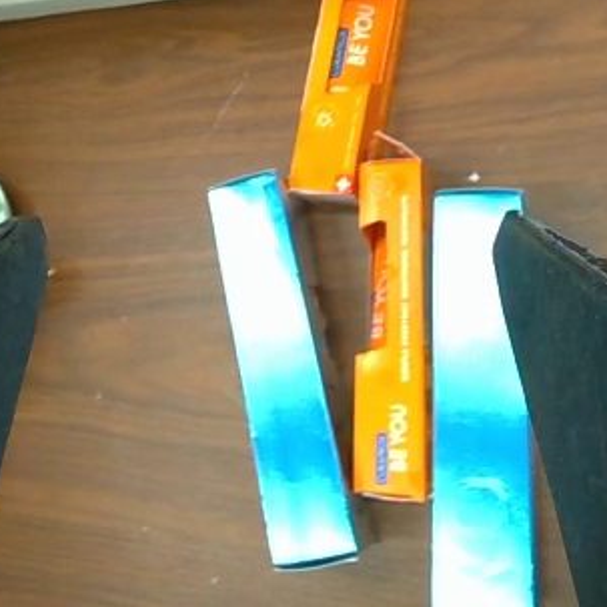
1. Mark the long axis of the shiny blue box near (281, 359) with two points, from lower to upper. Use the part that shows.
(320, 565) and (246, 176)
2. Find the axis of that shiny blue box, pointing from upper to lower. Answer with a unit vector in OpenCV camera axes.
x=0.20, y=0.96, z=-0.20
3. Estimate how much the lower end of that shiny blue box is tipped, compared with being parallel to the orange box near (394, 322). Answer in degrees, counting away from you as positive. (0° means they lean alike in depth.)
-4
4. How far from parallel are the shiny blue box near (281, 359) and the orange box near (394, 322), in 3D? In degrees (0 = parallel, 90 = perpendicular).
14 degrees.
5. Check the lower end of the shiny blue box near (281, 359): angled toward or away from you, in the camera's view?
Toward.
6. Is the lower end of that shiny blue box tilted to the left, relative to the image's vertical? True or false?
False.
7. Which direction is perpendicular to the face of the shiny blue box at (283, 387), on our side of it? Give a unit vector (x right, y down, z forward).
x=-0.32, y=-0.12, z=-0.94
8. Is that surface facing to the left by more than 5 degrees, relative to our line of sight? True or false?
True.
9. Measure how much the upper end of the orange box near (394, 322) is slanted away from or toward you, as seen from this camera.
7 degrees away.
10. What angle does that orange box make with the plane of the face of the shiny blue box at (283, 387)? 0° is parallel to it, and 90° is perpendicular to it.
1 degree.
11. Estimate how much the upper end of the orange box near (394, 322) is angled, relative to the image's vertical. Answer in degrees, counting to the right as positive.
0
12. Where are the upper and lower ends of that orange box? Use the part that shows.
(394, 159) and (394, 500)
